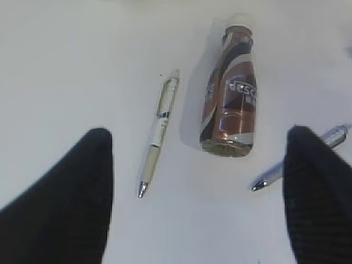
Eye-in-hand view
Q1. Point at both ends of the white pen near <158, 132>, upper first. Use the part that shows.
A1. <174, 69> and <141, 198>

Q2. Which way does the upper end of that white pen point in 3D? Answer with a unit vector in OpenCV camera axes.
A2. (0.23, -0.93, 0.28)

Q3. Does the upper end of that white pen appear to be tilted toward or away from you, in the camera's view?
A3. Away

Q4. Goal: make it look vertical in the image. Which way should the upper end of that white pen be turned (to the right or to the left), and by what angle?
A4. Turn it left by 14 deg

